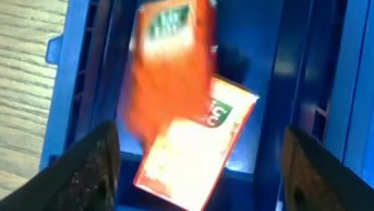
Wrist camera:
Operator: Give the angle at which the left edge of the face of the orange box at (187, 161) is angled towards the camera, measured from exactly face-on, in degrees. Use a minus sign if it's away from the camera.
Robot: -8
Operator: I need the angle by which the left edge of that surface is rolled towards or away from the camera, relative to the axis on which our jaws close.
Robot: 3 degrees away from the camera
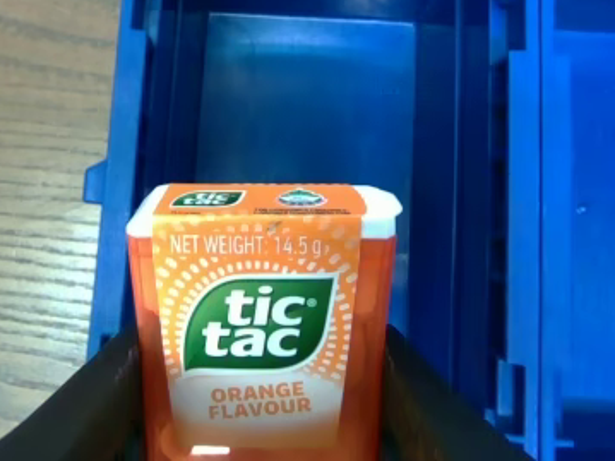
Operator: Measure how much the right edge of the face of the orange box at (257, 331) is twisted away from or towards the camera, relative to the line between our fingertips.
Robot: 2 degrees away from the camera
